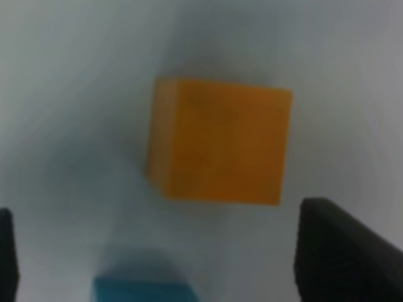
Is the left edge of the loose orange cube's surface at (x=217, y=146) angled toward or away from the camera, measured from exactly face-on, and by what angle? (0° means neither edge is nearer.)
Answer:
21 degrees toward
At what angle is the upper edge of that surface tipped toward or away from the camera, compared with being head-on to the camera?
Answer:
3 degrees toward
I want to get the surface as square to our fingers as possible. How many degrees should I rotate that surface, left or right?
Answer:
turn it 12 degrees left
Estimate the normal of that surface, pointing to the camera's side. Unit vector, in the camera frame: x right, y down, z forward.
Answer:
x=0.33, y=0.05, z=-0.94
